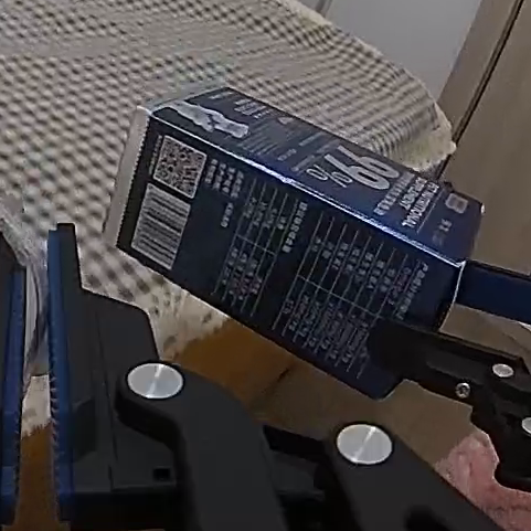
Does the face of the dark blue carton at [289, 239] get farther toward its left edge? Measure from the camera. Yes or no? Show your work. Normal (right, down, forward): x=-0.40, y=0.37, z=-0.84
Result: Yes
